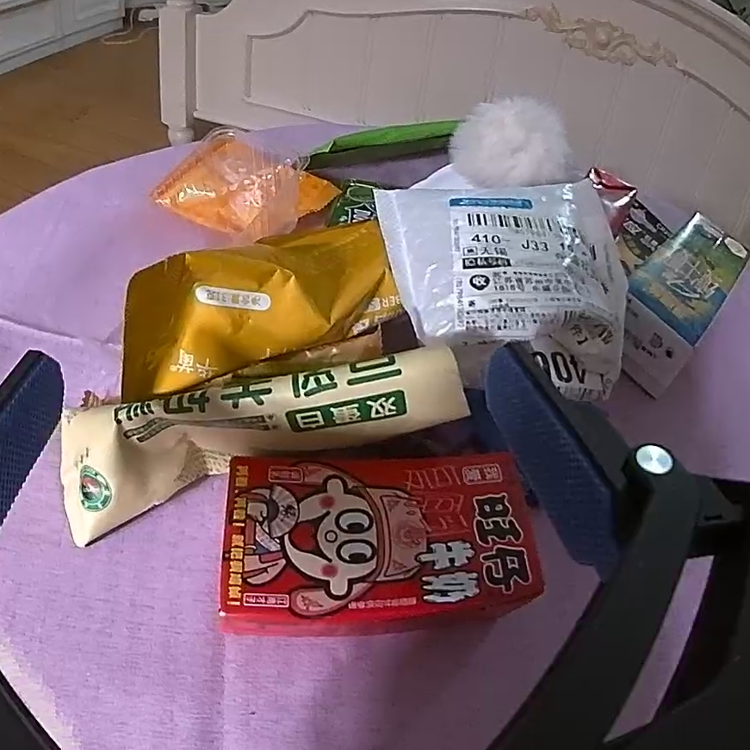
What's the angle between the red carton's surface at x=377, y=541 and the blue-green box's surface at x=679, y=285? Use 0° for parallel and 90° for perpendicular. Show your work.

Normal (right, down, forward): x=0.18, y=-0.54, z=-0.82
Other normal: x=0.19, y=-0.55, z=-0.81
Result: 1°

